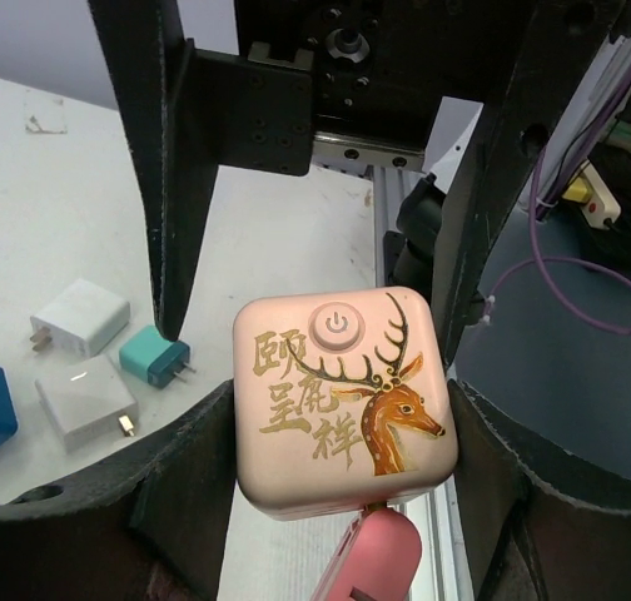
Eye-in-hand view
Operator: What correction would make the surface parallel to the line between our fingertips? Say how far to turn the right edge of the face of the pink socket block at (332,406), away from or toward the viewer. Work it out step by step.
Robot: Normal (right, down, forward): (-0.02, -0.43, -0.90)
Line between the fingertips: (0.99, 0.00, -0.11)
Result: Turn it 5° toward the viewer.
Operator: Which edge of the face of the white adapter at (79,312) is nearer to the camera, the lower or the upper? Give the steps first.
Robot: Normal (right, down, forward): (0.22, -0.67, -0.71)
Result: The lower edge.
